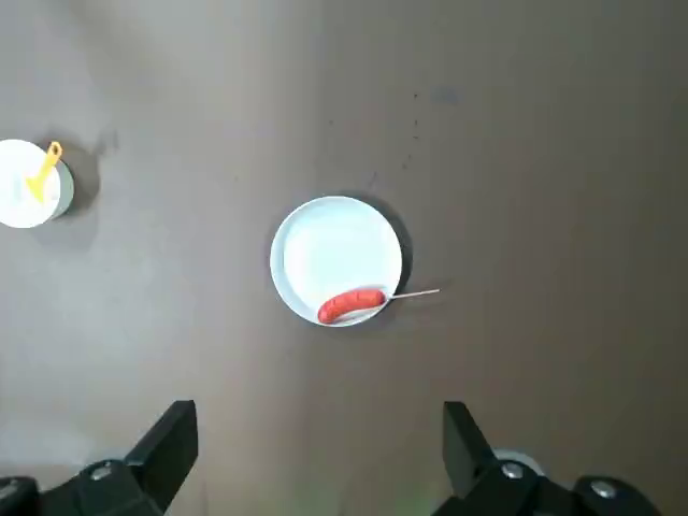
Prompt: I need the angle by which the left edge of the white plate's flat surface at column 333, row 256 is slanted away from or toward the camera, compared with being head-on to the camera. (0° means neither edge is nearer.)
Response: 4 degrees away.

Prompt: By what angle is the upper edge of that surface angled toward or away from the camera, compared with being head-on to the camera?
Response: 8 degrees toward.

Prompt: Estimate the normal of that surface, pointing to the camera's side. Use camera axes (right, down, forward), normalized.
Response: (-0.05, 0.14, -0.99)

